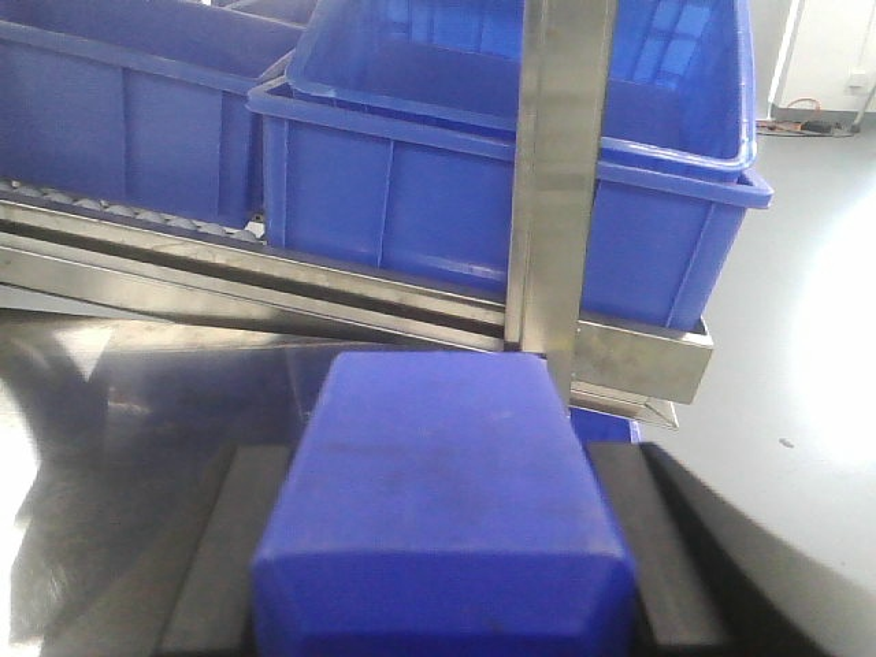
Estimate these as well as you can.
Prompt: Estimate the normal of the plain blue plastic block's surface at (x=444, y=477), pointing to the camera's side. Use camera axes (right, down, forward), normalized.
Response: (-0.01, -0.92, -0.39)

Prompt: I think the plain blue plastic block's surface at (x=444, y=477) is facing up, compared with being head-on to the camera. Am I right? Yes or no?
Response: yes

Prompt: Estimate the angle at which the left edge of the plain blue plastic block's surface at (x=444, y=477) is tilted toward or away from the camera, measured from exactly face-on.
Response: 1° away

